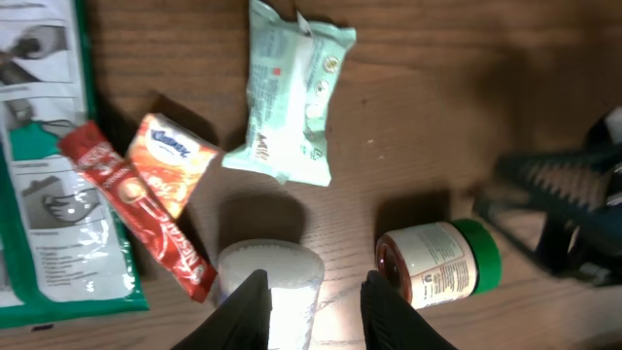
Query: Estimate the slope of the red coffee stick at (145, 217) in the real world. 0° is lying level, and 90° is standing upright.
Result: 12°
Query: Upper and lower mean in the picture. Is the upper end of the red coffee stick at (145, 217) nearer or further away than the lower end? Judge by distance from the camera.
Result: nearer
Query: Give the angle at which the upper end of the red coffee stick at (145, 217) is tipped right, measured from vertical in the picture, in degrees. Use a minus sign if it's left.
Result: -40
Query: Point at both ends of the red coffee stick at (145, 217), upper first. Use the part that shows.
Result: (74, 129) and (210, 295)
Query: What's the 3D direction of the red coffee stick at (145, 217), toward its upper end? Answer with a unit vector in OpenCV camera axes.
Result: [-0.39, -0.81, -0.44]
